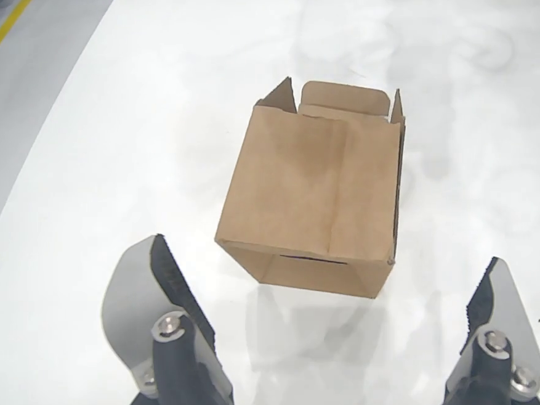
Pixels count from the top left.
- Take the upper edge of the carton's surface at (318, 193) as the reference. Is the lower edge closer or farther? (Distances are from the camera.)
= closer
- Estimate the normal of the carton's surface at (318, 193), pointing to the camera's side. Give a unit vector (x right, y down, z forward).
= x=-0.17, y=-0.49, z=-0.86
